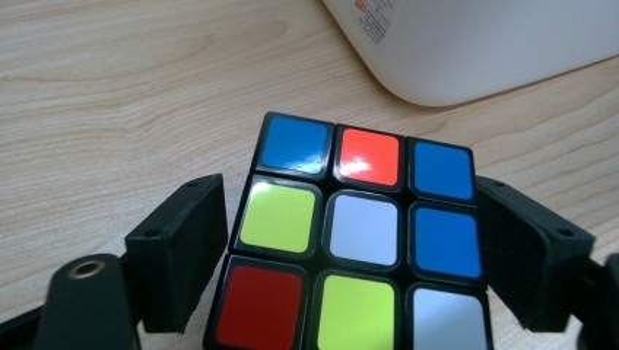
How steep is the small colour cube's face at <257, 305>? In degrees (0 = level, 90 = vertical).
2 degrees
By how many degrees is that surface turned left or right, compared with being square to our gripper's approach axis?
right by 6 degrees
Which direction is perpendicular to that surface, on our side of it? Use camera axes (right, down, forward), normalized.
x=0.07, y=-0.44, z=-0.90
